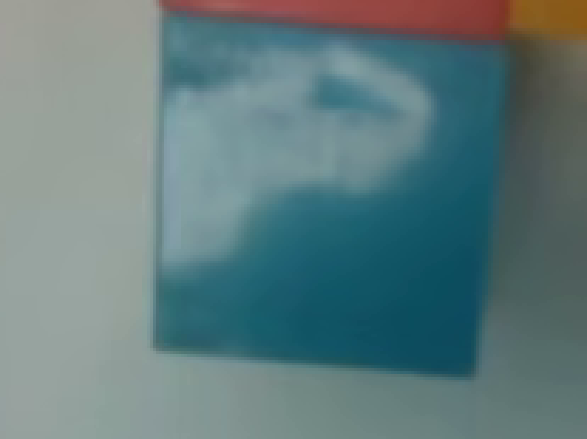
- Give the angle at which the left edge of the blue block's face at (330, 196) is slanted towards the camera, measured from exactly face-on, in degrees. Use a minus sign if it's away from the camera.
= -4
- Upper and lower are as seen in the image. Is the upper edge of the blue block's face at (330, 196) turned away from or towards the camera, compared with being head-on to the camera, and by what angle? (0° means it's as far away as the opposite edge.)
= 8° towards the camera.
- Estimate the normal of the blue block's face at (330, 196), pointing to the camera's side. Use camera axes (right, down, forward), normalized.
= (-0.09, 0.14, -0.99)
